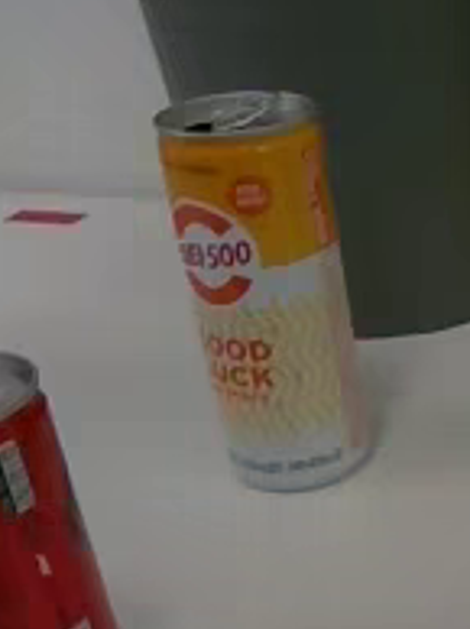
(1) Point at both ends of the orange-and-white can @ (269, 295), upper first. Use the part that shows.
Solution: (236, 92) and (302, 488)
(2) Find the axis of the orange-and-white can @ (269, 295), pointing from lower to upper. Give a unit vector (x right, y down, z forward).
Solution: (-0.14, -0.92, -0.36)
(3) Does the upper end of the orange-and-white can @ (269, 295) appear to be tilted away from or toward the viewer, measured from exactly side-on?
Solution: Toward the viewer
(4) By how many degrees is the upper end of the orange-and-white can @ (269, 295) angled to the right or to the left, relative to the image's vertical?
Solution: To the left by 9°
